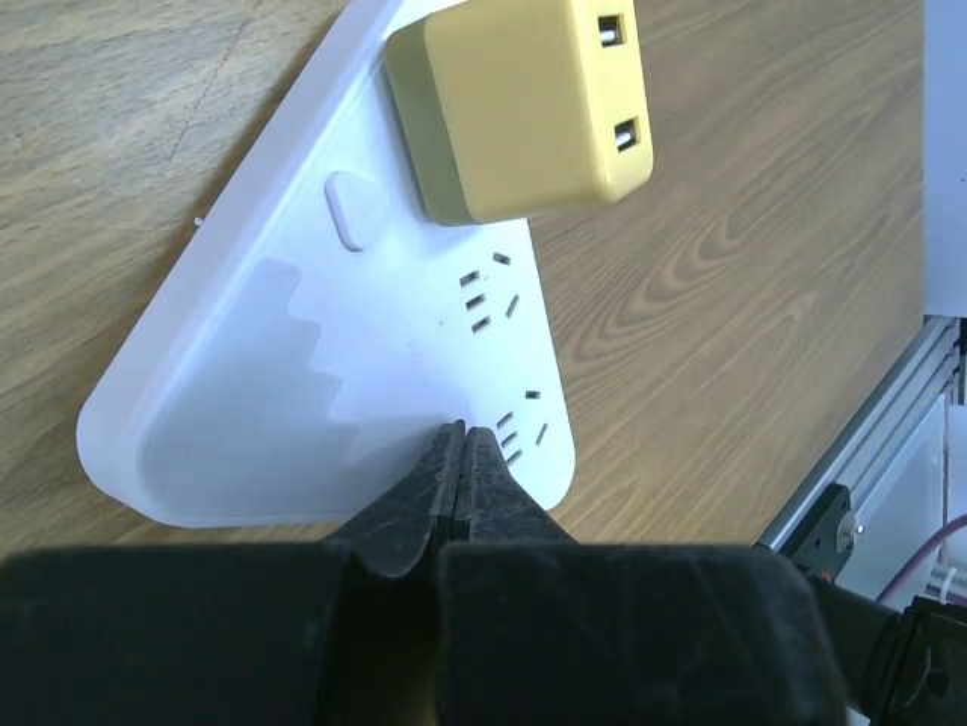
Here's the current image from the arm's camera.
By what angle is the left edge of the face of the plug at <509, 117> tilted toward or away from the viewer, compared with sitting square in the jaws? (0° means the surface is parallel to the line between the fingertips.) Away by 29 degrees.
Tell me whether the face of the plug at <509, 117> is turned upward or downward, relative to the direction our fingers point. Up.
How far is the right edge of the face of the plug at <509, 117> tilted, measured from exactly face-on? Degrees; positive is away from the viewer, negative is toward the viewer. -27
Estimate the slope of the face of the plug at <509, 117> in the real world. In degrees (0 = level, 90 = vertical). 68 degrees.
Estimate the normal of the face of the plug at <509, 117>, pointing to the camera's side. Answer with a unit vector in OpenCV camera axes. x=-0.49, y=0.47, z=-0.74
